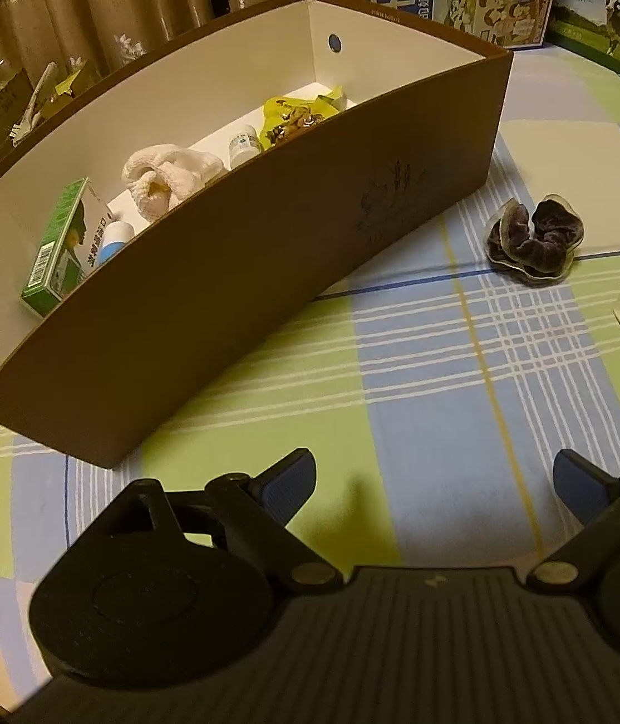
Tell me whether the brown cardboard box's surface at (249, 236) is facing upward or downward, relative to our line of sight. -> downward
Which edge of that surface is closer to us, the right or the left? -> the left edge
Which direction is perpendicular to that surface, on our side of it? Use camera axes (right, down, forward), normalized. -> (0.60, 0.68, -0.42)
